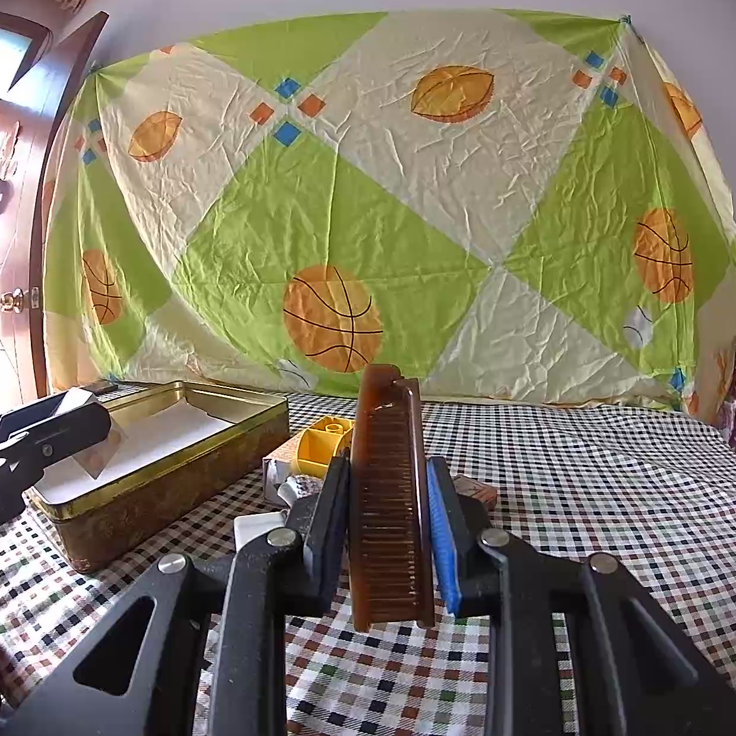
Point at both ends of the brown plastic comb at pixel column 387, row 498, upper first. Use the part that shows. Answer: column 383, row 364 and column 391, row 630
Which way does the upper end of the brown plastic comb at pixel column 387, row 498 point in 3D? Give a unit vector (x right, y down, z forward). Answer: x=0.00, y=-0.76, z=0.65
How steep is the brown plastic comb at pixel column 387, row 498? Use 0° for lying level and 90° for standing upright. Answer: 38°
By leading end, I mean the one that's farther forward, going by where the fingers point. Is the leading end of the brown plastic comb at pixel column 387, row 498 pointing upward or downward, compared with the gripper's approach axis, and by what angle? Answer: 36° up
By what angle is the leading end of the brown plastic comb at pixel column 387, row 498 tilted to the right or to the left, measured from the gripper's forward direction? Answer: 2° left
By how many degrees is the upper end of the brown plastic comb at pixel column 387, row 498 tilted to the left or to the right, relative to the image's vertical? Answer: 2° left
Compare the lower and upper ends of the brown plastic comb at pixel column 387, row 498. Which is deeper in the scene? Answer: upper
